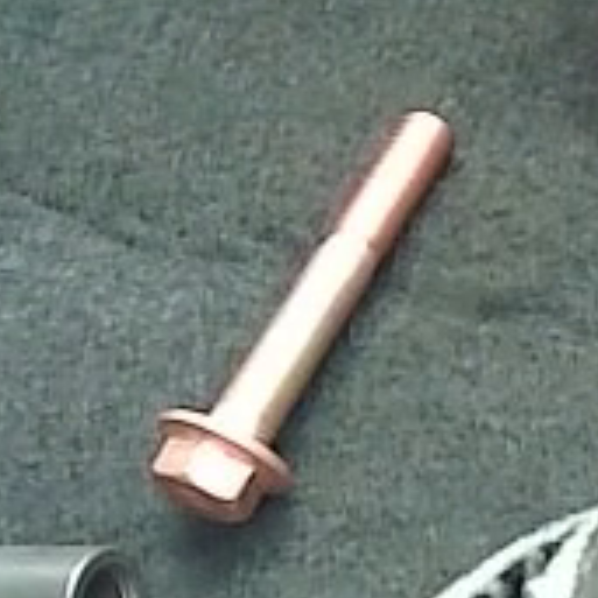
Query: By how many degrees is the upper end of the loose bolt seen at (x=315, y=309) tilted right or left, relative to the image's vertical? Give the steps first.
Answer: Ends: upper (x=438, y=116); lower (x=185, y=510)
Result: right by 33 degrees
